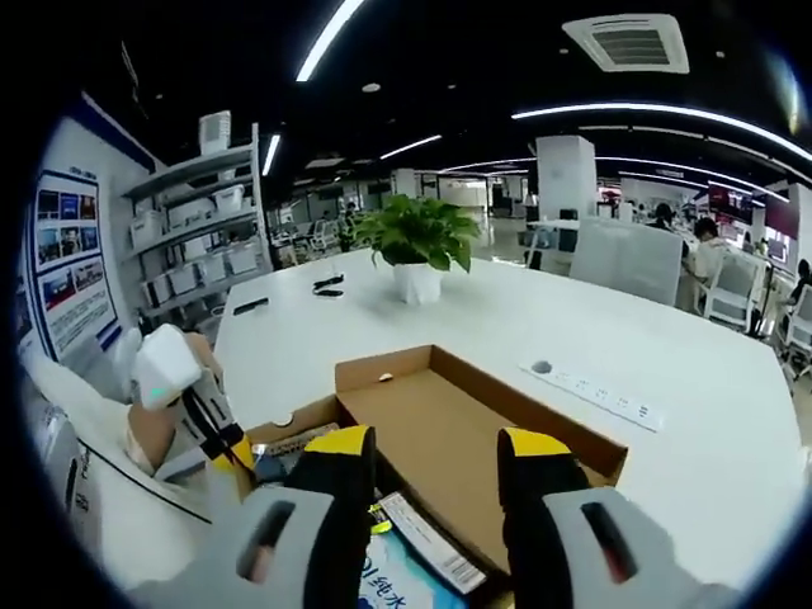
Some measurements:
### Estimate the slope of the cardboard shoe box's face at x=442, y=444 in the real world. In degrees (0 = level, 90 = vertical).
14 degrees.

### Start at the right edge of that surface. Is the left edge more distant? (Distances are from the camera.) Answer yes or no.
No.

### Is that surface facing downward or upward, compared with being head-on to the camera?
Up.

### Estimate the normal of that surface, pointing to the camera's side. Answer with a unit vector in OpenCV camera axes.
x=0.10, y=-0.96, z=-0.26

